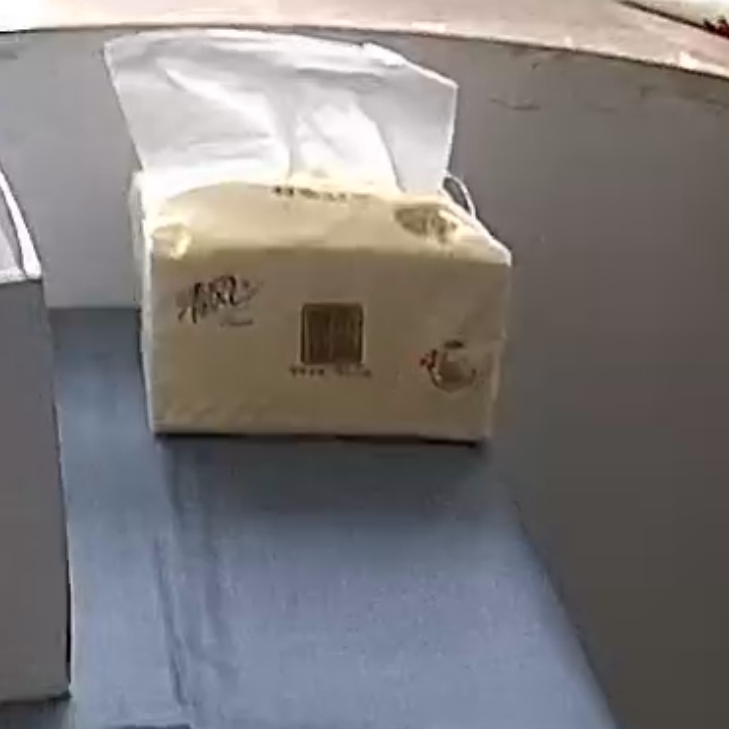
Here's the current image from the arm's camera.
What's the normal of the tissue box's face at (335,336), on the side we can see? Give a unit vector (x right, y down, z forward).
[0.20, 0.42, -0.88]
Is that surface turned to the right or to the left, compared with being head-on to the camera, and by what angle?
to the right by 12 degrees
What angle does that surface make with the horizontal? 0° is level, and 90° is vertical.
89 degrees
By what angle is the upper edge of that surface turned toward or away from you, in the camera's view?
toward me by 24 degrees
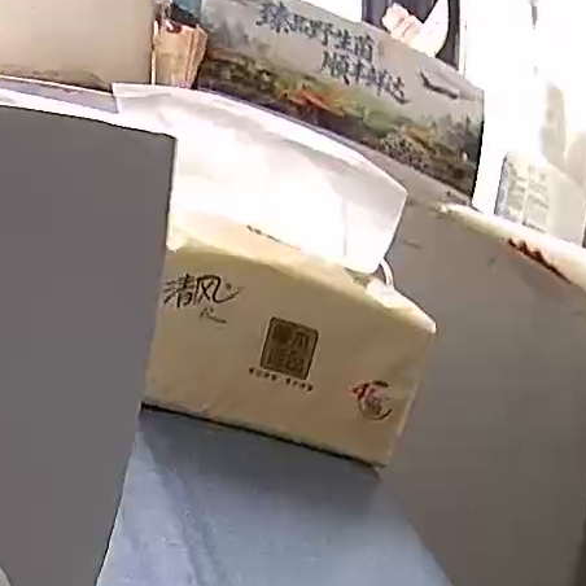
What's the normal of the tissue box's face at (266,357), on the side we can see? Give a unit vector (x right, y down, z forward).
[0.35, 0.27, -0.90]
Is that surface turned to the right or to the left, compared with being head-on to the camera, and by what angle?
to the right by 19 degrees
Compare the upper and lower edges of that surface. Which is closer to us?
the upper edge
